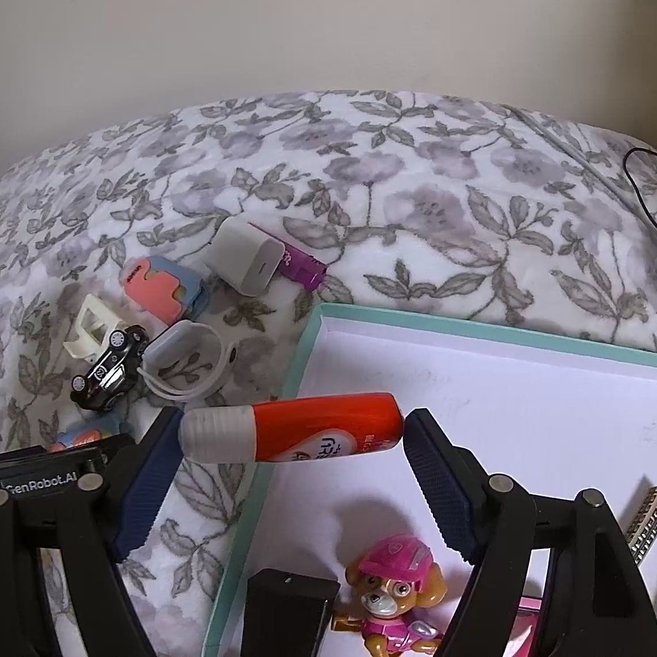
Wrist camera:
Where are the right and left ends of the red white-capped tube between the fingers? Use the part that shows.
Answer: 402,416 and 179,439
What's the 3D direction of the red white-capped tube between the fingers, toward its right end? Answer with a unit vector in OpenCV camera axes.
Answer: (0.98, -0.08, 0.20)
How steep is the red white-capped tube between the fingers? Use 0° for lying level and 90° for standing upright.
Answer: 16 deg
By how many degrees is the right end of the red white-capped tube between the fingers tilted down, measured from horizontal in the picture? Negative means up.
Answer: -6
